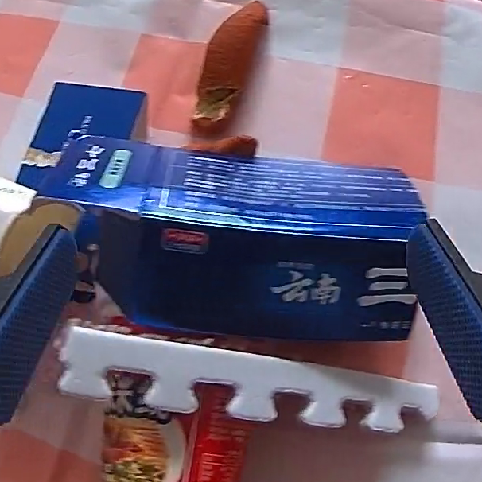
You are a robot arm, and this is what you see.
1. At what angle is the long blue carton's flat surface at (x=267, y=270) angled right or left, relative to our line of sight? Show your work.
Normal (right, down, forward): x=0.10, y=0.17, z=-0.98
Result: Right by 9°
